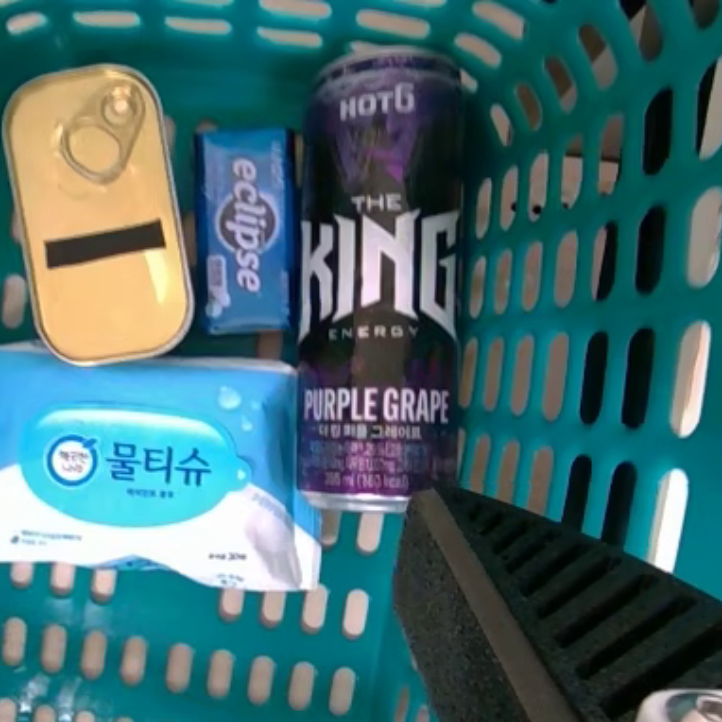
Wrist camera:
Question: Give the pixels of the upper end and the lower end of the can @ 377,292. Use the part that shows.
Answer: 377,48 and 377,511

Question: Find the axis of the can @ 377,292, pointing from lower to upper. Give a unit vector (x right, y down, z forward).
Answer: x=-0.01, y=-0.99, z=0.11

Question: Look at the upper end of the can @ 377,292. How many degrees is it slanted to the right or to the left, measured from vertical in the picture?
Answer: 0 degrees.

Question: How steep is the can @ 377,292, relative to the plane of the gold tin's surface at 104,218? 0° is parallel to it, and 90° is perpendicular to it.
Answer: 4 degrees.

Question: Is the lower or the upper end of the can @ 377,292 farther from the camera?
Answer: Upper.

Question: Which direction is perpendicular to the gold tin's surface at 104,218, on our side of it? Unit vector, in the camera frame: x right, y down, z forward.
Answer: x=0.20, y=-0.03, z=-0.98

